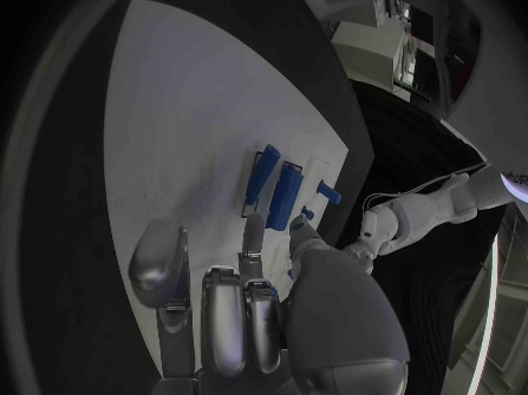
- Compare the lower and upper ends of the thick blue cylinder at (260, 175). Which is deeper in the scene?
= The lower end
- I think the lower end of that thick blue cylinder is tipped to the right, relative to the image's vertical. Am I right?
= No
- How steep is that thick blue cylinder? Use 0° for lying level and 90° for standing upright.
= 18°
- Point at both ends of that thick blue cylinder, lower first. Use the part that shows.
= (246, 204) and (275, 148)
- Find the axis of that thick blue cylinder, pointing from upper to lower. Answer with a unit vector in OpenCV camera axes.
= [-0.50, 0.75, 0.42]
